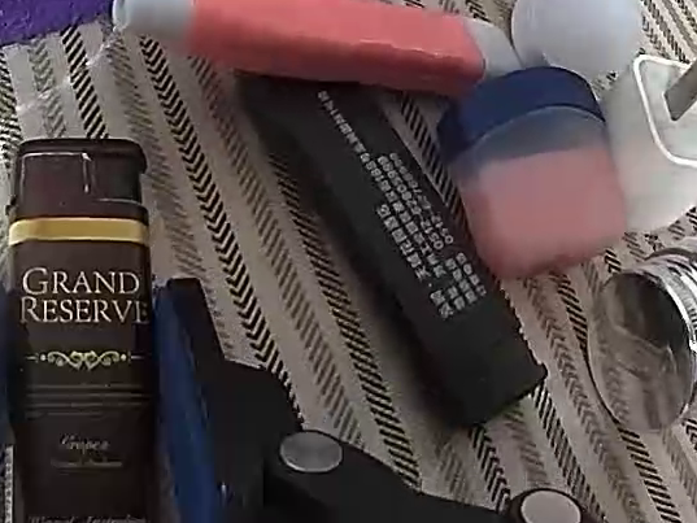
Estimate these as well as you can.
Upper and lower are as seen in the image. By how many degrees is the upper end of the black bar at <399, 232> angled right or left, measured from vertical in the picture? 34 degrees left.
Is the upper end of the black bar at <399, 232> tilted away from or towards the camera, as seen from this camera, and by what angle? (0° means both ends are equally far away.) 10 degrees away.
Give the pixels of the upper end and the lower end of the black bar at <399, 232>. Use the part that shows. <277, 58> and <512, 409>
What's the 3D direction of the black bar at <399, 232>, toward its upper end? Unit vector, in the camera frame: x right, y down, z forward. x=-0.54, y=-0.82, z=0.17
